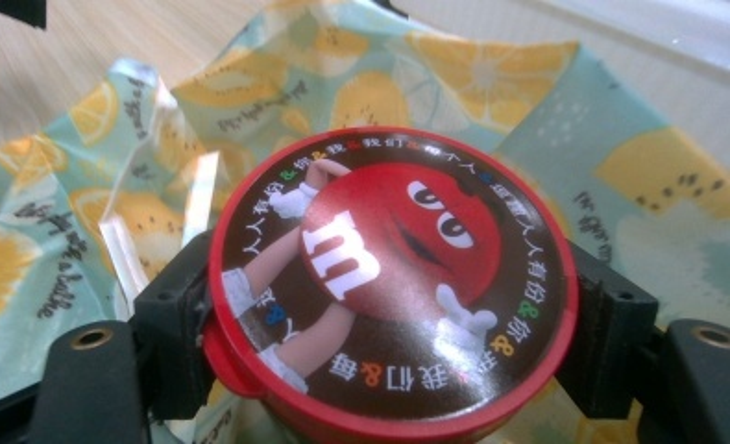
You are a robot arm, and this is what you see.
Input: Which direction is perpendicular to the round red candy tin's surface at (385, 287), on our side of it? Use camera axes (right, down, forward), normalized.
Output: [0.07, -0.58, -0.81]
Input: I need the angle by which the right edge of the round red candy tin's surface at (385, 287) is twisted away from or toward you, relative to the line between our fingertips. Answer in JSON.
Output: {"direction": "away", "degrees": 1}
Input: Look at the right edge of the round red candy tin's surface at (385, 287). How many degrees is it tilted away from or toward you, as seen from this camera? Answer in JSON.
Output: {"direction": "away", "degrees": 8}
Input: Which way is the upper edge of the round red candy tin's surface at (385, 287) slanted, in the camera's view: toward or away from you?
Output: away
